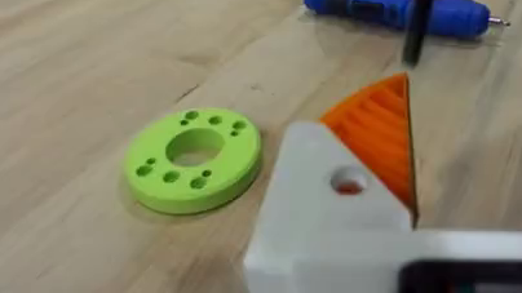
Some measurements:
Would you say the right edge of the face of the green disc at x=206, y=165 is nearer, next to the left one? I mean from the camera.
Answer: Yes.
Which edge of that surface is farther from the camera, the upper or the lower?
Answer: Upper.
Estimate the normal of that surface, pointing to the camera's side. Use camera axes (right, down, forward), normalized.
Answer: [-0.08, -0.70, -0.71]
